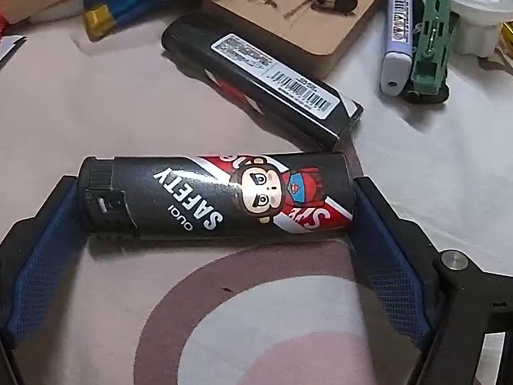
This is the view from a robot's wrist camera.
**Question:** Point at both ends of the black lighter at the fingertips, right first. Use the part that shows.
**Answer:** (354, 189) and (77, 197)

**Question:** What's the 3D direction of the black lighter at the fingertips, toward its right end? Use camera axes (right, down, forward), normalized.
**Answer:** x=0.99, y=-0.05, z=0.11

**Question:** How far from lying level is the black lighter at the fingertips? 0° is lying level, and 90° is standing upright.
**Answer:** 1 deg

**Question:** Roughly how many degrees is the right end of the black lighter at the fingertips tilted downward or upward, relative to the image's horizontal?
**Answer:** Up by 2 deg

